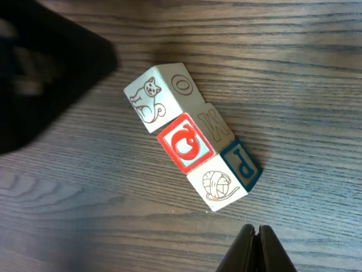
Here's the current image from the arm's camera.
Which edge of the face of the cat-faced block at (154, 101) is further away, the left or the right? The left edge
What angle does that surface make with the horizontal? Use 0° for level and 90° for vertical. 3°
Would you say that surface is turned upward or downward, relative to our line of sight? Downward
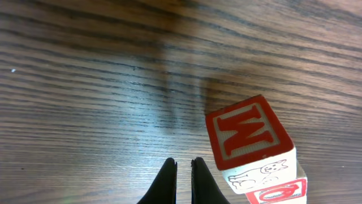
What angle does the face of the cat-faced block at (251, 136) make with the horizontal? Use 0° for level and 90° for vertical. 89°
